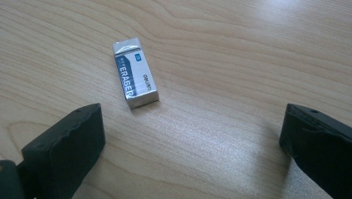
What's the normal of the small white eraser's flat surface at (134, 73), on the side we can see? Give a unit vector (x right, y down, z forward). [0.00, -0.43, -0.90]
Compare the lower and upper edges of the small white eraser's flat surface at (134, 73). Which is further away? the upper edge
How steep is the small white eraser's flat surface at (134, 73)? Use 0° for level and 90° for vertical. 1 degree
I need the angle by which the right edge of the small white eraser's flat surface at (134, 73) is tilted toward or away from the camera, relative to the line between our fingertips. toward the camera by 1 degree
